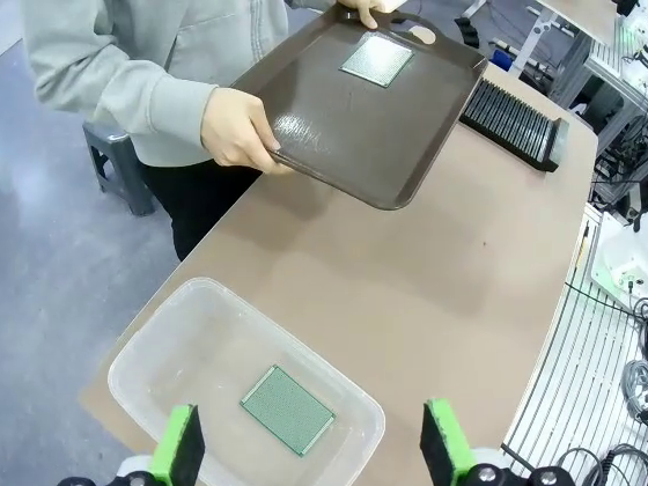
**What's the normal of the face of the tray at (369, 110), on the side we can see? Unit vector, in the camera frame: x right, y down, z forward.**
(0.01, -0.49, -0.87)

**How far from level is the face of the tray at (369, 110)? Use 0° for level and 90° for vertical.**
7°

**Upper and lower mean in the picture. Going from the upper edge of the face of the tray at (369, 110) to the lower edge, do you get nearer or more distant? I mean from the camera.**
nearer

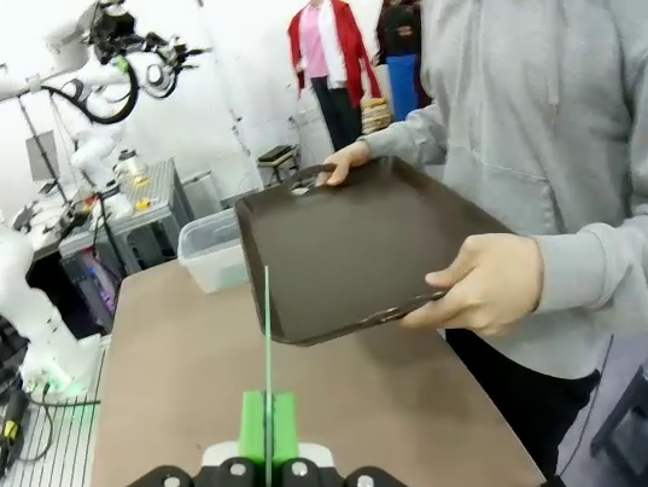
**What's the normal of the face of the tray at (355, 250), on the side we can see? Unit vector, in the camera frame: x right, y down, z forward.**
(-0.19, -0.85, -0.49)

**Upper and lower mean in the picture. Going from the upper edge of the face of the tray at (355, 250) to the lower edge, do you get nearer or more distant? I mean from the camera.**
nearer

